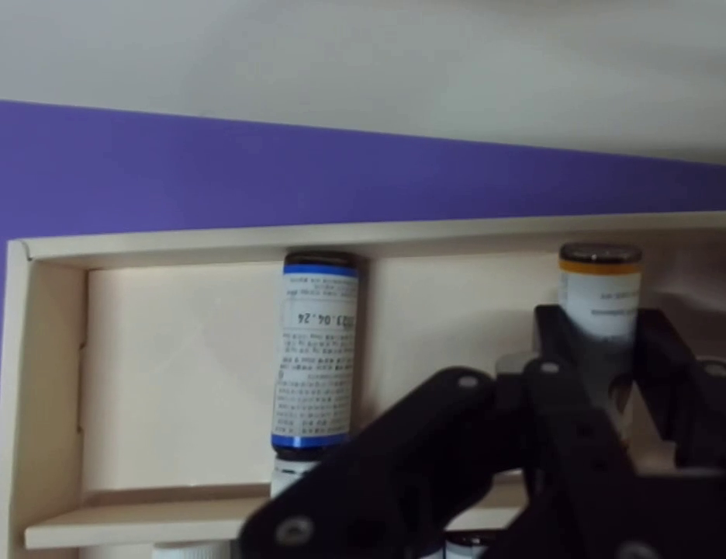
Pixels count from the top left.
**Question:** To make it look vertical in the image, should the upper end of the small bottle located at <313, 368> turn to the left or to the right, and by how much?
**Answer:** Turn it 5° left.

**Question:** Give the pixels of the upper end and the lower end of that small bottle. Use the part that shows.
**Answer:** <325, 250> and <301, 494>

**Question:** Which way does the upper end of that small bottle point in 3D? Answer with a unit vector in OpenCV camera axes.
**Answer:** (0.09, -0.99, 0.05)

